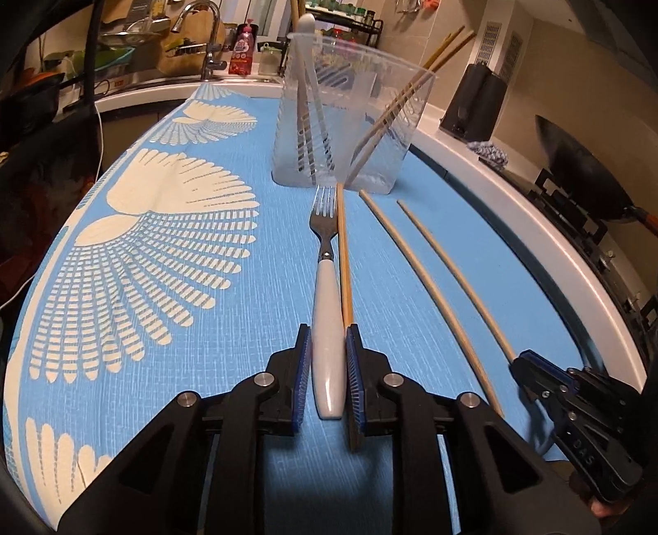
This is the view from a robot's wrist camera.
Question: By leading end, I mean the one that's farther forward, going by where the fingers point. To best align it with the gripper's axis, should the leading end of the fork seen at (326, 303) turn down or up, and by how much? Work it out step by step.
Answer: Ends: upper (322, 186); lower (331, 418)
Axis, lower to upper (right, down, forward): [-0.04, -0.67, 0.74]
Fingers: [-0.01, -0.26, 0.96]
Result: turn it down by 27 deg

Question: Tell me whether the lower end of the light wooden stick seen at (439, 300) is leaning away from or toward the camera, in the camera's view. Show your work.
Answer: Ends: lower (502, 417); upper (361, 190)
Axis, upper to lower (right, down, forward): [0.30, 0.72, -0.63]
Result: toward

